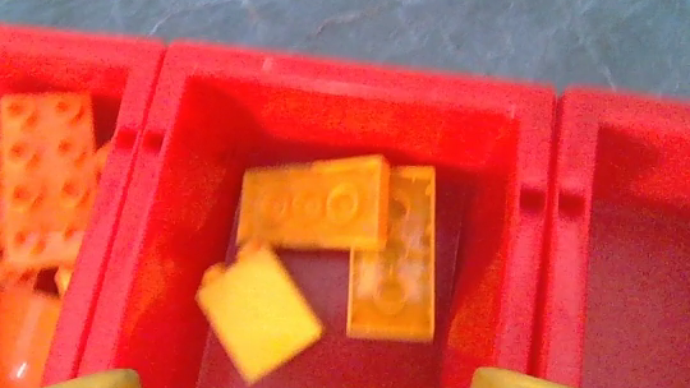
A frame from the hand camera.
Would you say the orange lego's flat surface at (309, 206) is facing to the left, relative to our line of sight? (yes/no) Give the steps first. Normal (right, down, forward): (-0.40, -0.15, -0.90)
Result: yes
